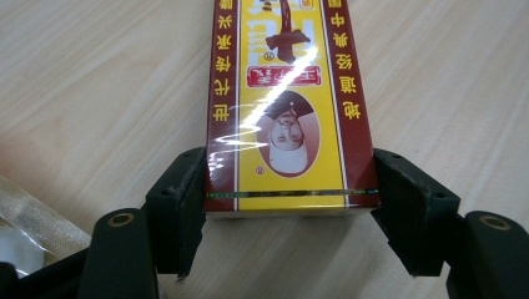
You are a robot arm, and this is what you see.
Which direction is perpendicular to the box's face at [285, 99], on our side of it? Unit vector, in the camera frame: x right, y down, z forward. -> x=-0.03, y=-0.37, z=-0.93
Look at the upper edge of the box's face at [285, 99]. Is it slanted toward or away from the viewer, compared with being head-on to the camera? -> away from the viewer
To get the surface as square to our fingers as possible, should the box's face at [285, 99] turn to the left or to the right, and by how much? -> turn it to the right by 2 deg
